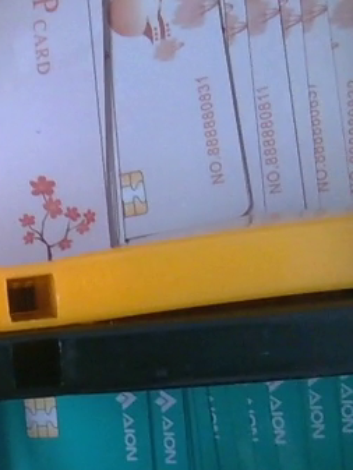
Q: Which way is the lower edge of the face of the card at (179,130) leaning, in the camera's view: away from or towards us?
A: Towards.
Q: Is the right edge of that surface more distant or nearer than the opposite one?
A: More distant.
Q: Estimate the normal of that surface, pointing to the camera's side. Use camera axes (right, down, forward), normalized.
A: x=0.27, y=-0.12, z=-0.96
